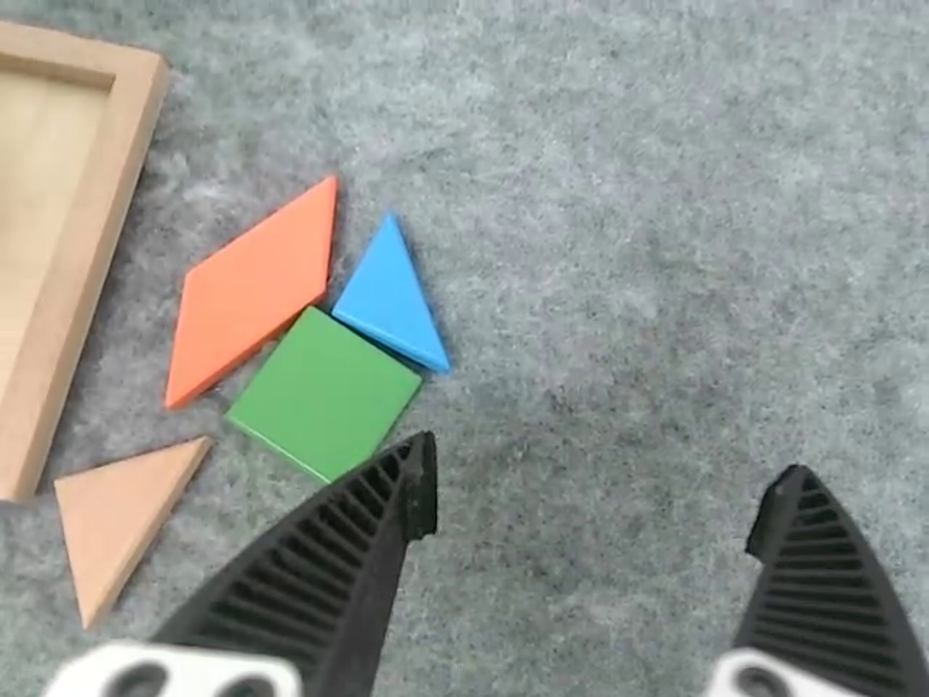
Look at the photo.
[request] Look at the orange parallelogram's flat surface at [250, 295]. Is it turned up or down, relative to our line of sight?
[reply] Up
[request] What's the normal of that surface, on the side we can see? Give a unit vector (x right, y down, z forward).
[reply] [0.13, -0.28, -0.95]
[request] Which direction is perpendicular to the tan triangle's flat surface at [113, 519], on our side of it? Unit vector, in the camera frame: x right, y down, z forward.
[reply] [0.12, -0.24, -0.96]
